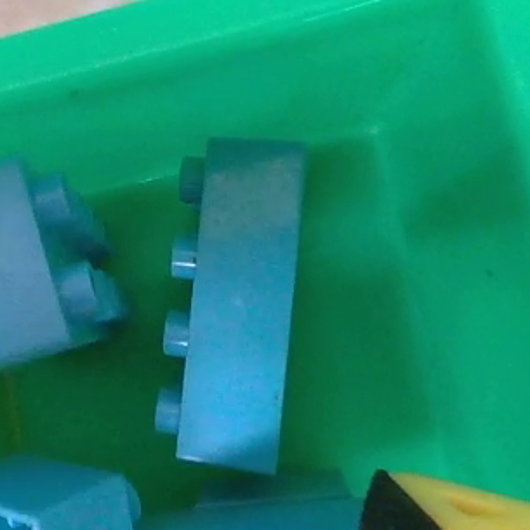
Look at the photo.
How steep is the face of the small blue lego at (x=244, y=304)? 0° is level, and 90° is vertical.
2 degrees
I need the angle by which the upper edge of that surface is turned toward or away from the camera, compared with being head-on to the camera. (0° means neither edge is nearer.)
2 degrees away from the camera
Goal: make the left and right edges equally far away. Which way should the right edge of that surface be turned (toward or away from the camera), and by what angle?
Turn it 2 degrees away from the camera
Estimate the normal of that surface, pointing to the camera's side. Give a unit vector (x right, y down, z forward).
[0.00, -0.10, -1.00]
